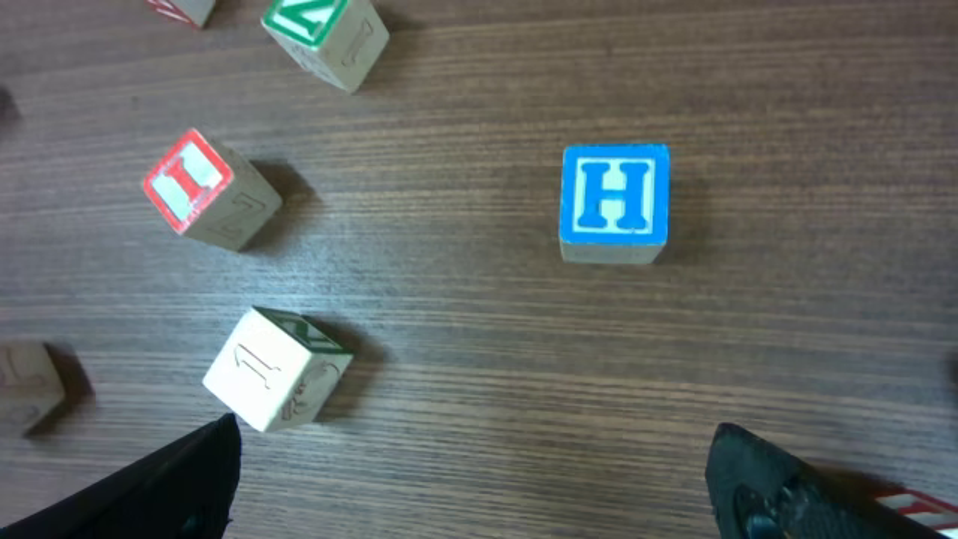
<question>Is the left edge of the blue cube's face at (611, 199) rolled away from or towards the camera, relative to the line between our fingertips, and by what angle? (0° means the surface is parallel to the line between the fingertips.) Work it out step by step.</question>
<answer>Normal (right, down, forward): x=-0.20, y=-0.17, z=-0.97
Line between the fingertips: x=1.00, y=0.01, z=0.00
Result: 12° away from the camera</answer>
